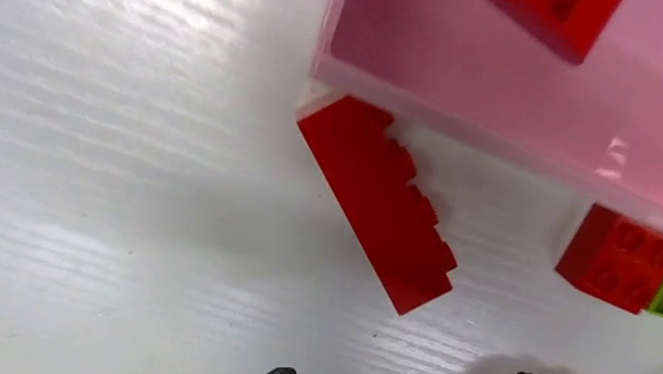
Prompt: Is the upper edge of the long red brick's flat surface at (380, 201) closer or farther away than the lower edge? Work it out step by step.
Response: Normal (right, down, forward): x=0.05, y=0.23, z=-0.97
Result: closer

